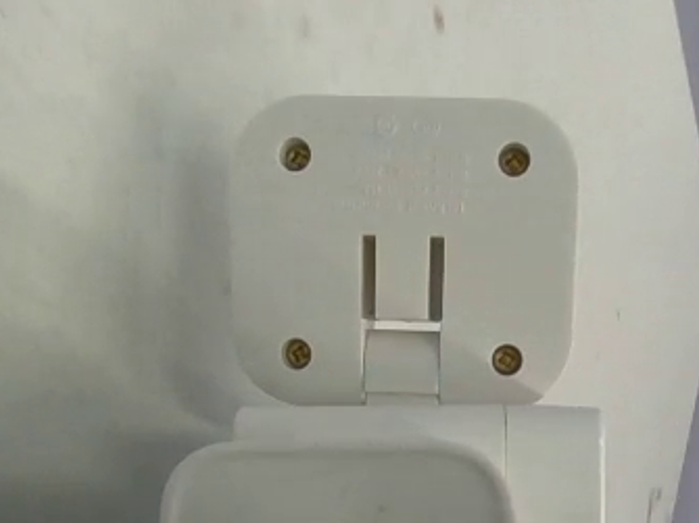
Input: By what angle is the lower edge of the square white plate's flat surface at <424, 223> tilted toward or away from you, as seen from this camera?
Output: toward by 15°
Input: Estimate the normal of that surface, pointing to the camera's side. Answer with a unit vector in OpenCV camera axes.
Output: (-0.09, -0.22, -0.97)
